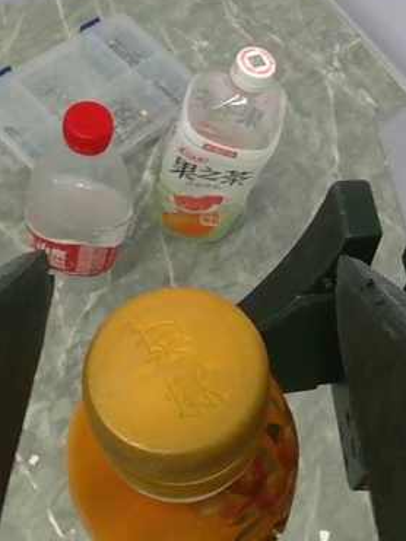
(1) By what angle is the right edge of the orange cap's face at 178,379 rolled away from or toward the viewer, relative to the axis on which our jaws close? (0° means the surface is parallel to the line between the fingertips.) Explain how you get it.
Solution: Normal (right, down, forward): x=0.04, y=-0.45, z=-0.89
Line between the fingertips: x=1.00, y=0.01, z=-0.03
Result: Away from the viewer by 3 degrees.
